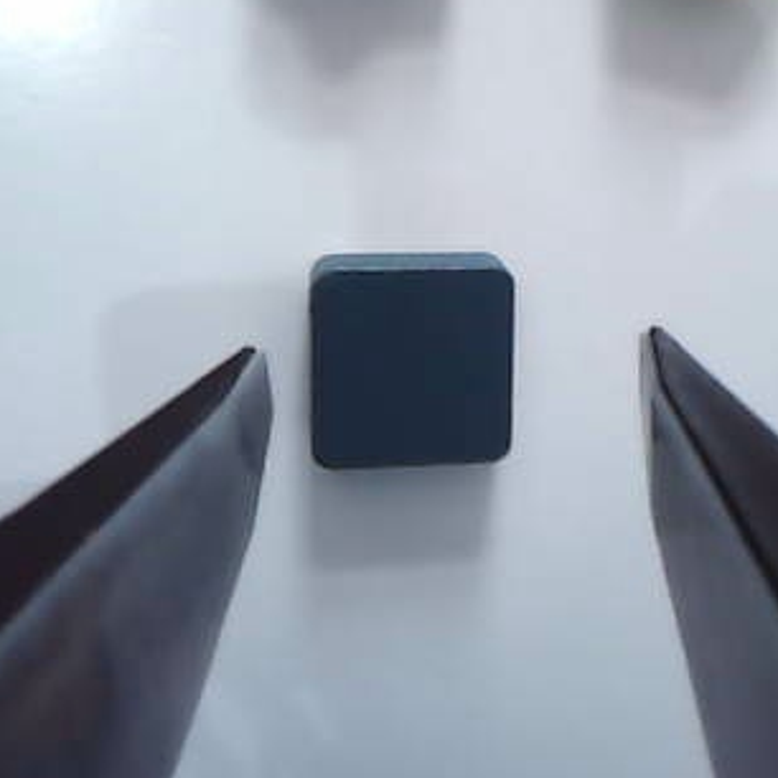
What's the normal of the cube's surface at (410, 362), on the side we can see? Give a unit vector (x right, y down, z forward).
[0.06, 0.30, -0.95]
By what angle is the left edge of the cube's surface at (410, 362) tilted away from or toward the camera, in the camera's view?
5 deg toward
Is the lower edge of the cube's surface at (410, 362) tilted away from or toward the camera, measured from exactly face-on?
away
